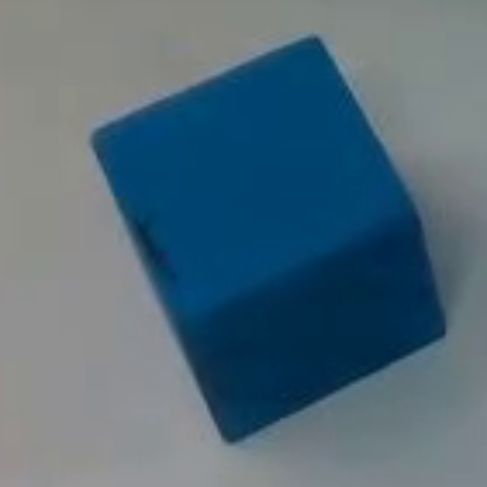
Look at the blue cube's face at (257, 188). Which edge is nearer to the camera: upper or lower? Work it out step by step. Normal (right, down, forward): (-0.19, -0.52, -0.83)
Result: Lower.
